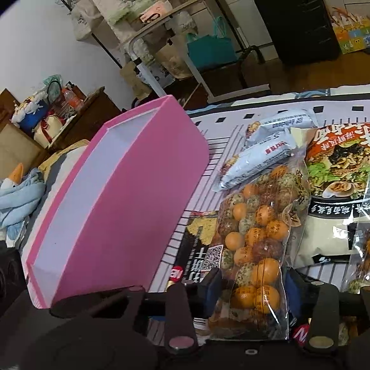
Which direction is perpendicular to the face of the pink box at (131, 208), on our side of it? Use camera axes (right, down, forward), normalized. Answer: x=0.67, y=0.04, z=-0.74
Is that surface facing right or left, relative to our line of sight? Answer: Right.
